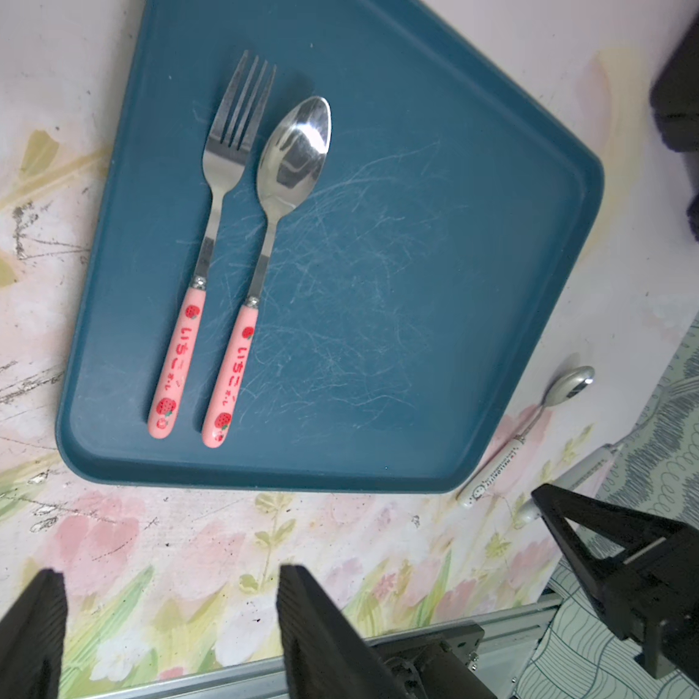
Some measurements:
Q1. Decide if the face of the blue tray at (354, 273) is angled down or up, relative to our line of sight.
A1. Down.

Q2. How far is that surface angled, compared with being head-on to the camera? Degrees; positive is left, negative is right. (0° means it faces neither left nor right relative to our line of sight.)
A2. -44

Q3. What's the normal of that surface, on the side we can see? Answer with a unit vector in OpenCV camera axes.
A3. x=0.67, y=0.31, z=-0.67

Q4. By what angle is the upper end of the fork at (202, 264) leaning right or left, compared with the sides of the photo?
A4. Right by 14°.

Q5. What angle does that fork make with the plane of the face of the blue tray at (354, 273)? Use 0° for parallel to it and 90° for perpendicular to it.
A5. 4°.

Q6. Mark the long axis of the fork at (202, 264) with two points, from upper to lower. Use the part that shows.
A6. (254, 52) and (158, 438)

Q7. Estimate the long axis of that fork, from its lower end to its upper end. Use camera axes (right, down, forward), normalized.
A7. x=0.29, y=-0.95, z=-0.04

